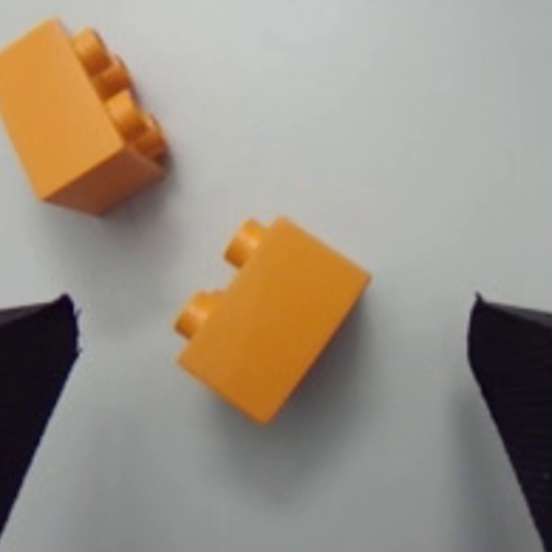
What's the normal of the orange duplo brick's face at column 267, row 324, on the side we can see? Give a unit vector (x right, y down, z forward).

x=0.01, y=0.01, z=-1.00

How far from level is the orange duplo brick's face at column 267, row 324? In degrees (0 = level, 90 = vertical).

5 degrees.

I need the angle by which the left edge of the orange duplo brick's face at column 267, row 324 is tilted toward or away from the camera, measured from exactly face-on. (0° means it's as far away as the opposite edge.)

0 degrees.

